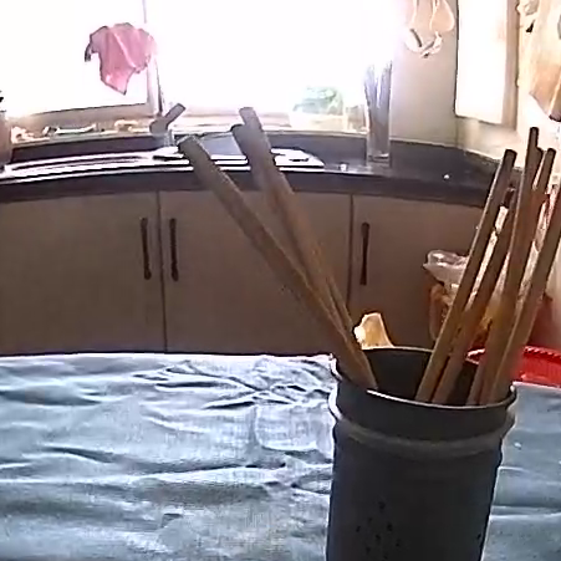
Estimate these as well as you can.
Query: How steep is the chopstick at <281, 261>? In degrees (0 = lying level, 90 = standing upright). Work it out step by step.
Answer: Ends: upper <180, 140>; lower <374, 388>
Axis, lower to upper (right, down, forward): (-0.57, -0.77, -0.27)
Up: (0.05, -0.97, -0.23)
Result: 52°.
